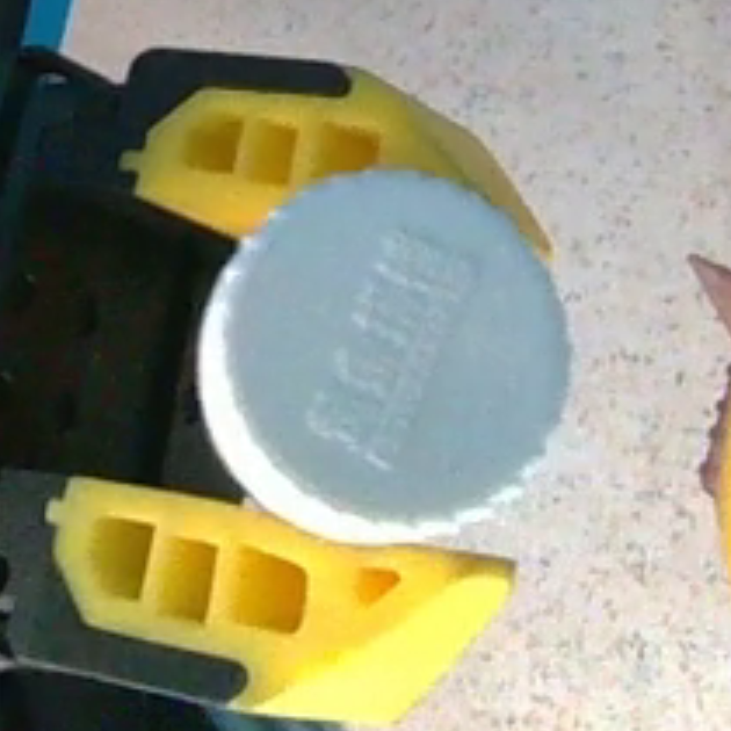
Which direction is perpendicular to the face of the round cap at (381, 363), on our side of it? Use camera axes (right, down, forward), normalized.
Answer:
(0.10, -0.09, -0.99)
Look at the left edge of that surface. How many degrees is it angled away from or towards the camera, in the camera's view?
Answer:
Towards the camera by 6 degrees
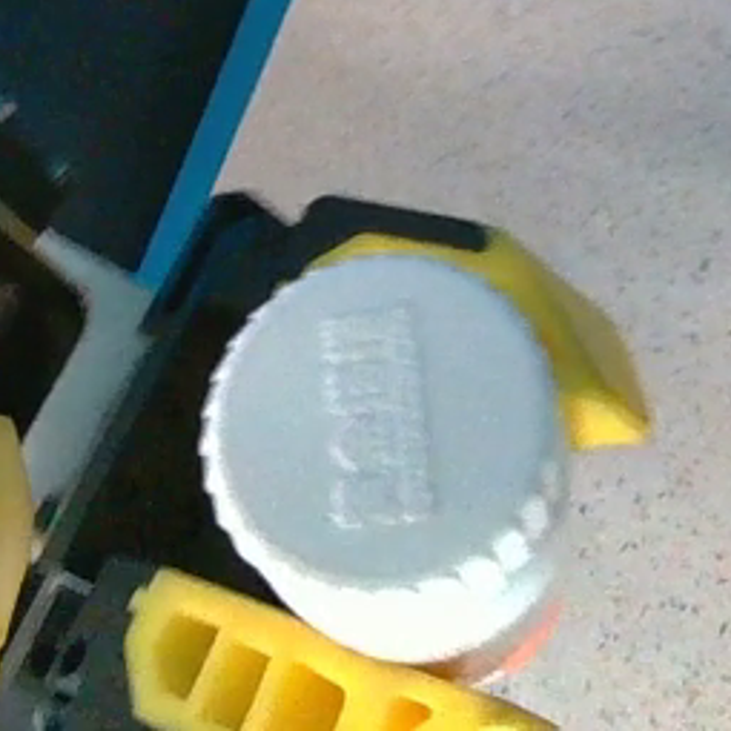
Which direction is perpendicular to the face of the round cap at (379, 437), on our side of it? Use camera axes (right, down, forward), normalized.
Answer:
(-0.17, -0.32, -0.93)
